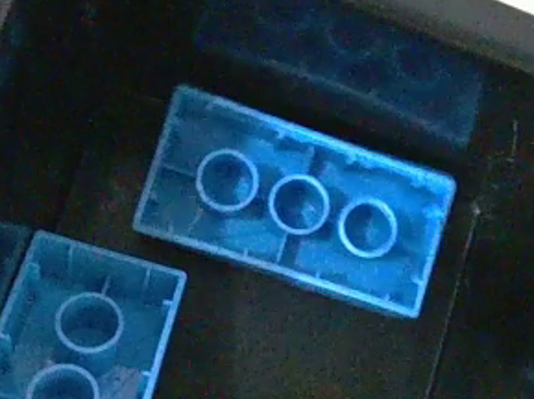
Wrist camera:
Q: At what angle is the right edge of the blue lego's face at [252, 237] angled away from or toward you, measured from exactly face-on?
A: away by 8 deg
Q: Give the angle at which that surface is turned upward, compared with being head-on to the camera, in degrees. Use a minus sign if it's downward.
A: 7
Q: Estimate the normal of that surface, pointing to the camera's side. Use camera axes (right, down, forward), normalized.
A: [0.16, -0.18, -0.97]
